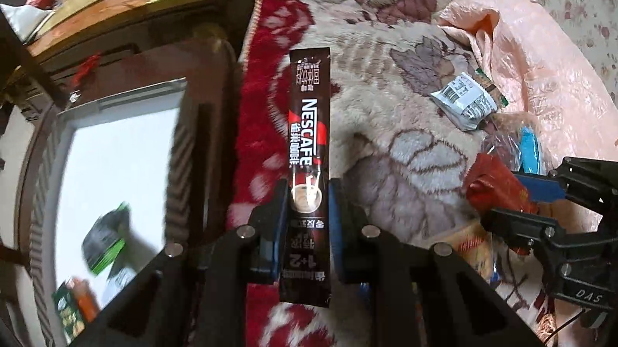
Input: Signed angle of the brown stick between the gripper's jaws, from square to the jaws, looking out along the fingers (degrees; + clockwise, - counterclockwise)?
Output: 2
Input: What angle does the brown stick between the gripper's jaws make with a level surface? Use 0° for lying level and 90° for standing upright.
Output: 7°
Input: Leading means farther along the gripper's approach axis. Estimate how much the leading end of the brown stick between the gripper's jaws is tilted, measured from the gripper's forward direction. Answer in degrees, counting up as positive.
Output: 51
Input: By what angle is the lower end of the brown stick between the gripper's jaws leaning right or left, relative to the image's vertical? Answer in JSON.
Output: {"direction": "left", "degrees": 2}
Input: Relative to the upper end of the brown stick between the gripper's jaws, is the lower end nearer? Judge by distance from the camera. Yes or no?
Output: yes
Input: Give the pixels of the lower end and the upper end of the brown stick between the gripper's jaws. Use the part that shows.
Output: (303, 307) and (310, 46)
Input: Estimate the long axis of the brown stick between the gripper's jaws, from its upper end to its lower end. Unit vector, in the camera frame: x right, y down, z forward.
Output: [-0.02, 0.98, -0.21]
